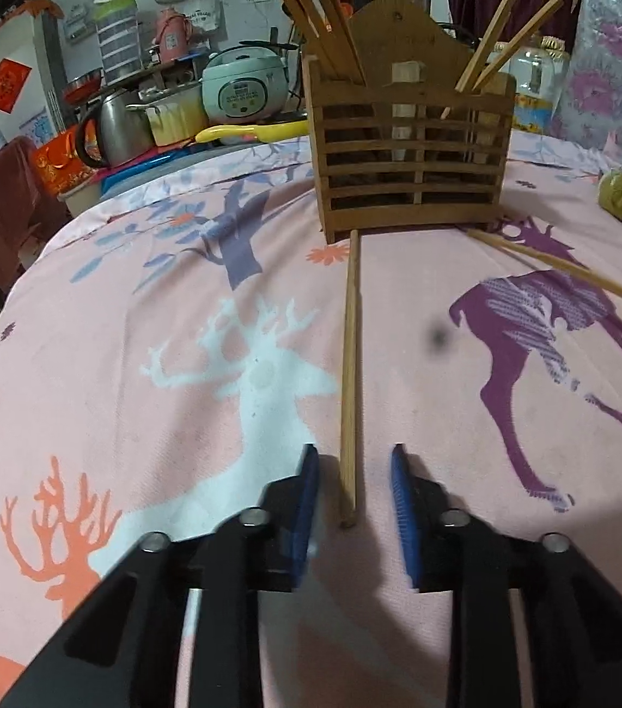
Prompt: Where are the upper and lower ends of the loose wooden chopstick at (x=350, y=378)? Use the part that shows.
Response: (x=354, y=230) and (x=347, y=526)

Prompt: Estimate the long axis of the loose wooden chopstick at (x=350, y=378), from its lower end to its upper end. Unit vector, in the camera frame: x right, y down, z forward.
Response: (0.09, -0.76, 0.65)

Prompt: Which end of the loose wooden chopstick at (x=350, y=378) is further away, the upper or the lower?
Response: the upper end

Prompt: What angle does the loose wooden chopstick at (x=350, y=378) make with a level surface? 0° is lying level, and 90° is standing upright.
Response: 0°

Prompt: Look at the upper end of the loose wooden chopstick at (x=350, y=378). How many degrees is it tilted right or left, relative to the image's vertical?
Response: right by 1°

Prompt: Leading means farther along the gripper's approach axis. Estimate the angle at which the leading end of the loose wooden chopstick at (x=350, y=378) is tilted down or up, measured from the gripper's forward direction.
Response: up by 37°

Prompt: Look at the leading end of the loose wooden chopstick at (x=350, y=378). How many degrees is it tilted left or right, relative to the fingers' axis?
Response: right by 1°

